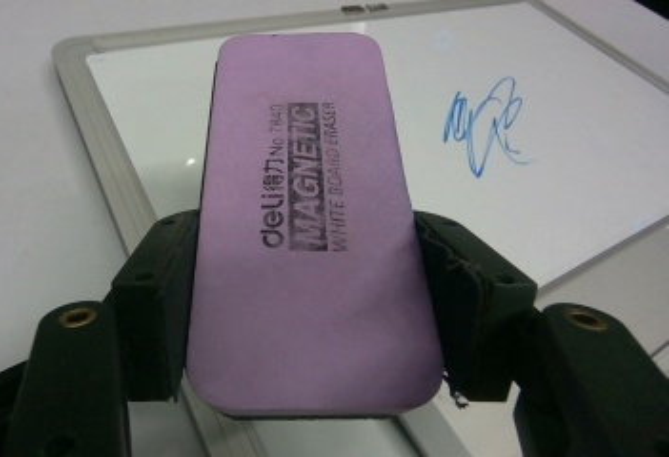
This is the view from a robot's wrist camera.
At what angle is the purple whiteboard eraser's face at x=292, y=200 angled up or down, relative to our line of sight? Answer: Up by 32°
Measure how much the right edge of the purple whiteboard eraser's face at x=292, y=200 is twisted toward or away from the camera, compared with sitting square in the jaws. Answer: 0°
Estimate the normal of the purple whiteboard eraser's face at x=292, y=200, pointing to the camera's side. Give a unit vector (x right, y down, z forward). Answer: x=0.14, y=-0.48, z=-0.87
